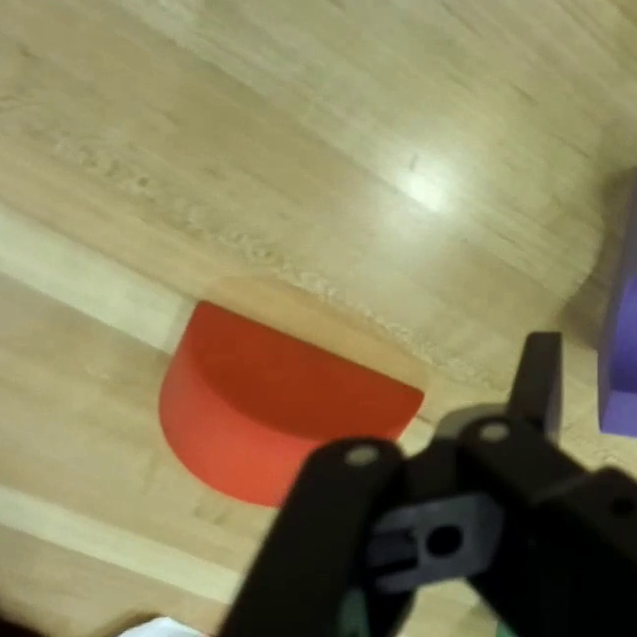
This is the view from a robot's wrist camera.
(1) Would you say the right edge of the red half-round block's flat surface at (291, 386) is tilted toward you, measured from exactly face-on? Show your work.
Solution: Normal (right, down, forward): (0.32, -0.68, -0.67)
Result: no
